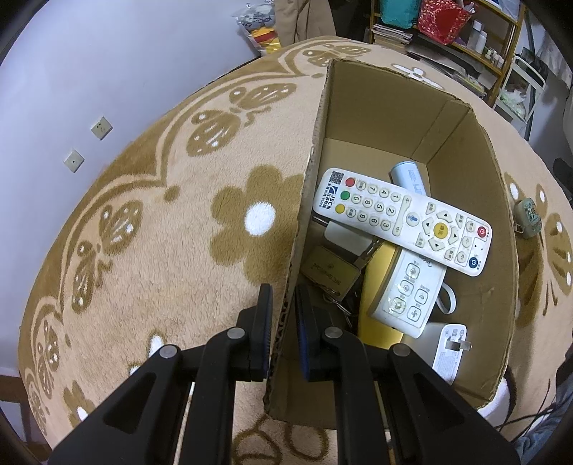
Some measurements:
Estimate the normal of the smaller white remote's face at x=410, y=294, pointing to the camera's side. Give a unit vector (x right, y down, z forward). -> [-0.06, -0.25, -0.97]
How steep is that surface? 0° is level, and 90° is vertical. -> 9 degrees.
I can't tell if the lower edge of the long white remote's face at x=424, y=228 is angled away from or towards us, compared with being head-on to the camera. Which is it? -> Towards.
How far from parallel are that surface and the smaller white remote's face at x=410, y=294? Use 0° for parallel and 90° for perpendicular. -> 28 degrees.
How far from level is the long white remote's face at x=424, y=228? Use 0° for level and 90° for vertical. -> 28 degrees.
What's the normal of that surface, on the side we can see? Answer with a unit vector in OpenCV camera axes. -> [-0.51, -0.13, -0.85]
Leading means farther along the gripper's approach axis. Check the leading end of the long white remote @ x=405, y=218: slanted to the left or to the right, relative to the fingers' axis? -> Left.
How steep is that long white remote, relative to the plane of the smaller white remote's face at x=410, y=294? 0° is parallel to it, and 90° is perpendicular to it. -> 20 degrees.
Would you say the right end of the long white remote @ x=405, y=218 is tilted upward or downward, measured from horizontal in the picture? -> Down.
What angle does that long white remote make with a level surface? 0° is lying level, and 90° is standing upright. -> 13 degrees.
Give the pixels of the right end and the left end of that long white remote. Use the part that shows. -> x=487, y=256 and x=317, y=186
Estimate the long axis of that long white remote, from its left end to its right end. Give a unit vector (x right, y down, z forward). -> [0.78, 0.37, -0.50]
